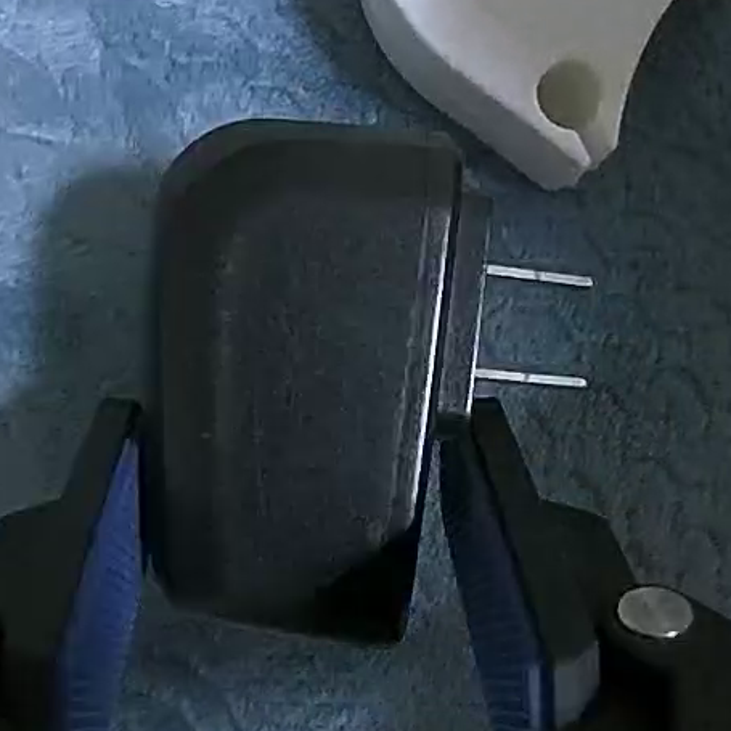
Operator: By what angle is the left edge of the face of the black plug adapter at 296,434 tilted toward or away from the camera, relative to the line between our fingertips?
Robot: 6 deg away from the camera
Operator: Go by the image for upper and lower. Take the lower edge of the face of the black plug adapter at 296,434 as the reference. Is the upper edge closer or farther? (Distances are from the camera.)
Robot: closer
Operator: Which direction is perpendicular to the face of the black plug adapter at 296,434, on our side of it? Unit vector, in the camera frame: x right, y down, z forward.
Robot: (-0.02, 0.24, -0.97)
